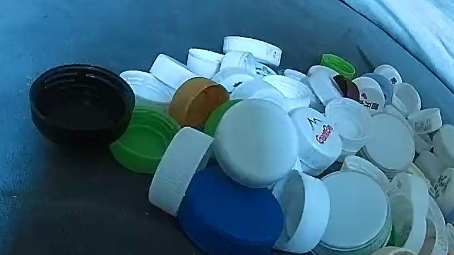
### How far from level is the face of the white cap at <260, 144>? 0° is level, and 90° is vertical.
30 degrees.

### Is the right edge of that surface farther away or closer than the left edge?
Farther away.

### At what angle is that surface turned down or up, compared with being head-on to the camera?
21 degrees up.

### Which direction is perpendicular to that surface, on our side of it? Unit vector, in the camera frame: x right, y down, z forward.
[0.17, -0.39, -0.90]

